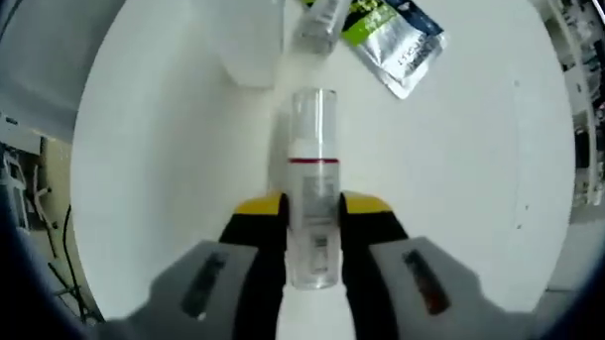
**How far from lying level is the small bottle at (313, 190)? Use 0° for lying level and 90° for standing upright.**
2°

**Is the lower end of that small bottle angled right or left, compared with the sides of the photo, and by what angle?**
1° right

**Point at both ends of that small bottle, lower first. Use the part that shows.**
(315, 289) and (312, 88)

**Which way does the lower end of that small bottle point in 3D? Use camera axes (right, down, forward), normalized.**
[0.01, 1.00, 0.07]

